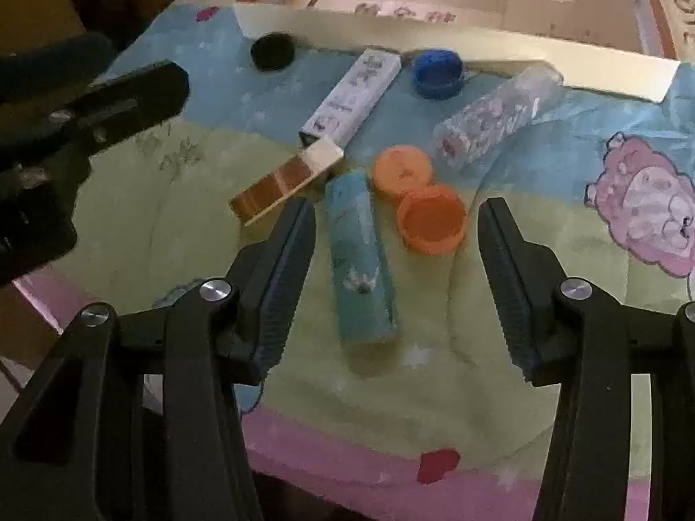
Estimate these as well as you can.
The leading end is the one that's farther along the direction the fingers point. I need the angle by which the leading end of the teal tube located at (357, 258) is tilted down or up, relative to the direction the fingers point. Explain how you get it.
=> Ends: upper (345, 169); lower (370, 345)
Axis, lower to upper (right, down, forward): [-0.11, -0.90, 0.41]
Fingers: [0.11, -0.60, 0.79]
Result: Up by 29°
